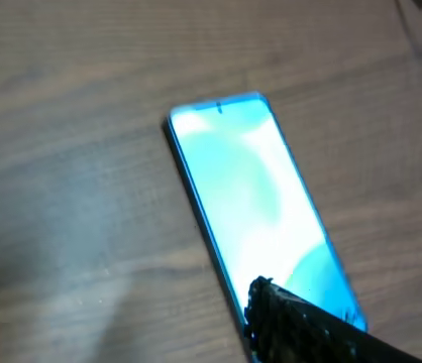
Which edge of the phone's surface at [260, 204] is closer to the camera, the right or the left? left
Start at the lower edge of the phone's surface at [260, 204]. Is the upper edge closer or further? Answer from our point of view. further
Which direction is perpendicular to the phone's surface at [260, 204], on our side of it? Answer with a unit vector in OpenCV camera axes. x=0.48, y=-0.25, z=-0.84
